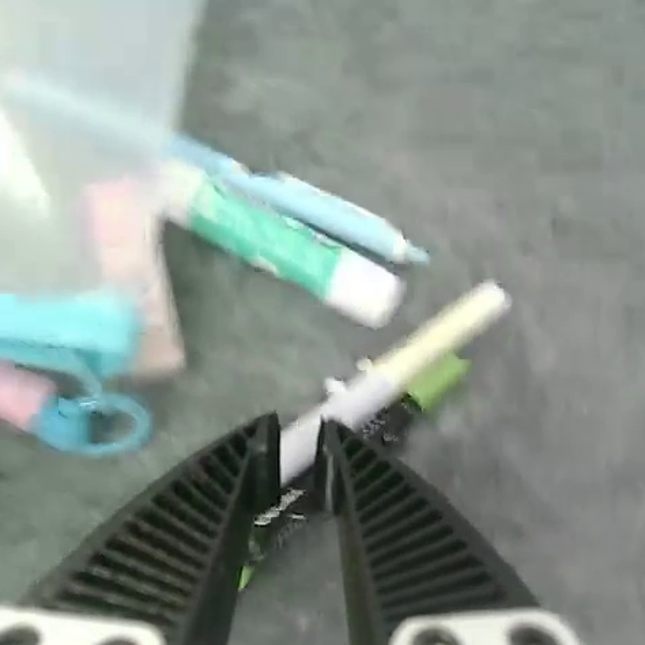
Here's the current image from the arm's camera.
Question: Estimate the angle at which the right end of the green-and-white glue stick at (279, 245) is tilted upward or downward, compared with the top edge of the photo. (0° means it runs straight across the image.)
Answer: down by 29 degrees

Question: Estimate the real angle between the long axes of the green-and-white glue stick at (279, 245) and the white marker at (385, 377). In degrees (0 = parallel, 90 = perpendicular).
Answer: 60 degrees

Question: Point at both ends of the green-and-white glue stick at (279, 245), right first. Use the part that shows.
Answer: (395, 309) and (156, 177)

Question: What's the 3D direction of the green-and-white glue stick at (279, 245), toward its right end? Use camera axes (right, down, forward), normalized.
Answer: x=0.87, y=0.47, z=0.14

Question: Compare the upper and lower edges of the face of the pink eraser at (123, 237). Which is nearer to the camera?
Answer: lower

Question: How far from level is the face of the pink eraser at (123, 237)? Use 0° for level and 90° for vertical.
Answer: 1 degree

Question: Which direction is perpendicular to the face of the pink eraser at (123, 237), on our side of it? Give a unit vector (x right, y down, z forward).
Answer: x=0.31, y=-0.29, z=-0.91

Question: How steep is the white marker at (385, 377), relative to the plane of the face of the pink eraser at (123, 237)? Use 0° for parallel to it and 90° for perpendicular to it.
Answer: 0 degrees

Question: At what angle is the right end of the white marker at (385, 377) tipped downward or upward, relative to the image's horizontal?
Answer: up by 36 degrees

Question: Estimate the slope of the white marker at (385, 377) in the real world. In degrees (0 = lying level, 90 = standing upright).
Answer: 0 degrees

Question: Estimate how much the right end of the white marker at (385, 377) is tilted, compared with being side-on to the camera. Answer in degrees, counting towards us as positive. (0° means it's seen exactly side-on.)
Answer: -28

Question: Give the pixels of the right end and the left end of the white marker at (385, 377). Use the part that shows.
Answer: (504, 291) and (267, 462)

